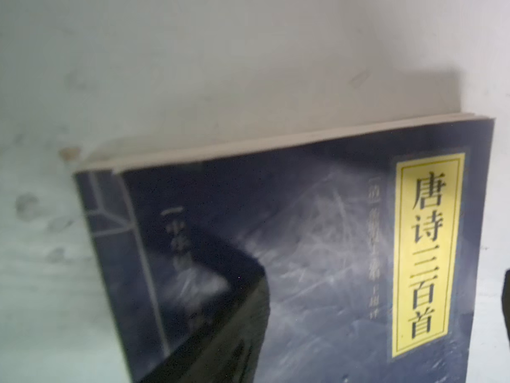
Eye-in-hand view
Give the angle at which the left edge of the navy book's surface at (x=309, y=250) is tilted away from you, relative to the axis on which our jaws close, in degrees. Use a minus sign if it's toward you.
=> -25
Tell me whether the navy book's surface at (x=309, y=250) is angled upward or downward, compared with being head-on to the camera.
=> Downward
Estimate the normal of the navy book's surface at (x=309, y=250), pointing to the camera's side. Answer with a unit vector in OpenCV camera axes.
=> (0.05, 0.44, -0.90)
